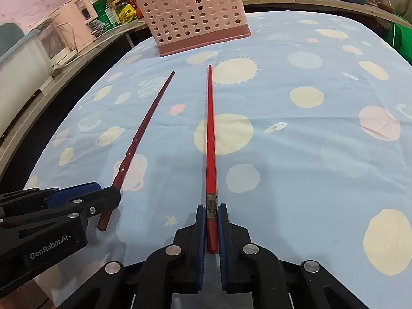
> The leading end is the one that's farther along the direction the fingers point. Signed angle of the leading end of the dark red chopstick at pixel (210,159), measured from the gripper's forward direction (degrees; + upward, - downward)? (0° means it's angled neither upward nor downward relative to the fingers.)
36
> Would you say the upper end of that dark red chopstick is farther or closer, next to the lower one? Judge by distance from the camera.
Farther.
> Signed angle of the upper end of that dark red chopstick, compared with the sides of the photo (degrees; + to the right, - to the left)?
-1
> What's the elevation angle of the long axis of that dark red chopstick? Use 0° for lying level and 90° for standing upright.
3°.
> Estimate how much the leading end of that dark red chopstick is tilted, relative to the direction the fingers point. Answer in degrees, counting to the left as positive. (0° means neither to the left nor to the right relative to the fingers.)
1
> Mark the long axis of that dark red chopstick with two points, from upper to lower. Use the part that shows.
(209,64) and (212,253)
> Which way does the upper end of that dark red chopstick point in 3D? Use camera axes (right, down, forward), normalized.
[0.00, -0.75, 0.66]
